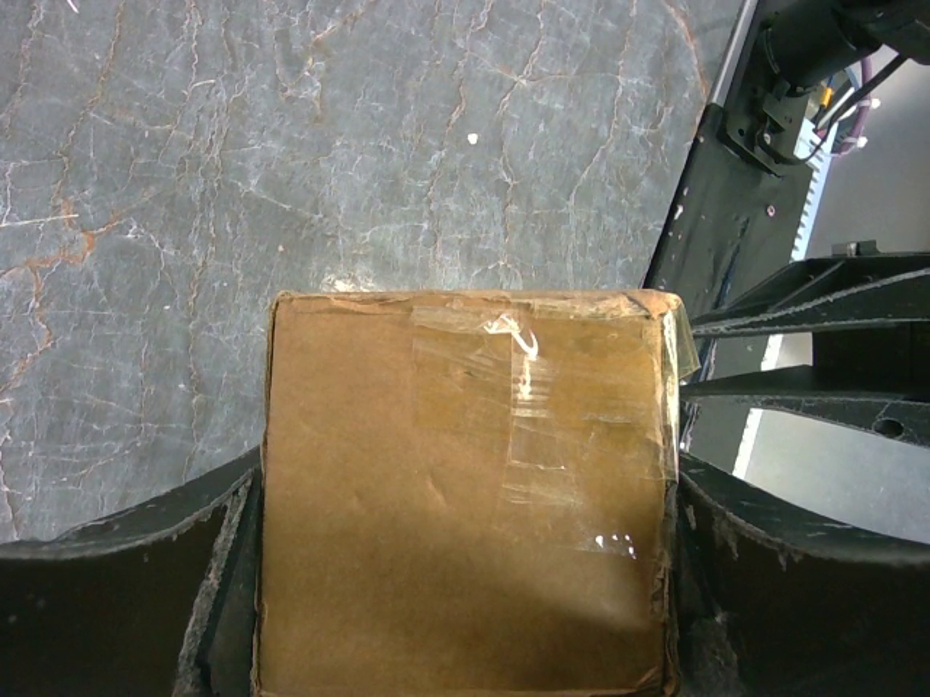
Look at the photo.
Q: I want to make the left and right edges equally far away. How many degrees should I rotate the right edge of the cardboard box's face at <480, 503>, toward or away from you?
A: Turn it toward me by 1°.
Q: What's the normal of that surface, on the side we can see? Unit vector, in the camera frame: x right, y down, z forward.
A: x=0.00, y=-0.07, z=-1.00
